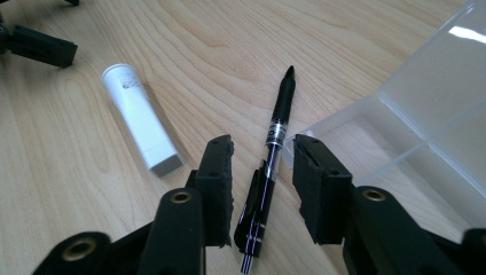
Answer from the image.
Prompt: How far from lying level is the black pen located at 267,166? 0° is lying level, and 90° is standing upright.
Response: 1 degree

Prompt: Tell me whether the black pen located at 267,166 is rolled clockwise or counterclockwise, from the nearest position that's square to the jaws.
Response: CW

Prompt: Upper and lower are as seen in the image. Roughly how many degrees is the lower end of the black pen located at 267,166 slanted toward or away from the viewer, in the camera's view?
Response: toward by 25 degrees

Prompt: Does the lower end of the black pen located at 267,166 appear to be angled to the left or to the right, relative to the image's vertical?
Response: left

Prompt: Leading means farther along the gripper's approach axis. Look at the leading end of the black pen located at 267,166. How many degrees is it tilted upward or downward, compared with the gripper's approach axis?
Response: up by 45 degrees

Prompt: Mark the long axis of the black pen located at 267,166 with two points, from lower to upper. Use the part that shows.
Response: 239,272 and 293,67

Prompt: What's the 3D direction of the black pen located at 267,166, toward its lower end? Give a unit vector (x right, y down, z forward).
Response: x=-0.28, y=0.85, z=-0.44

